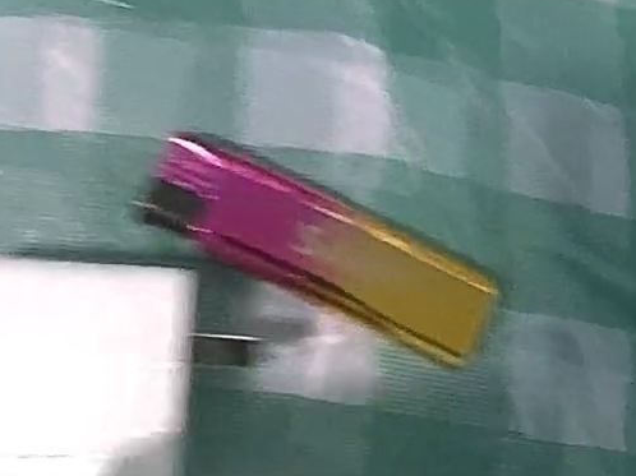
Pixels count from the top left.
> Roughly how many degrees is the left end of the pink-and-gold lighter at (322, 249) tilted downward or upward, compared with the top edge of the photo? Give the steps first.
Ends: left (153, 169); right (489, 333)
Result: 26° upward
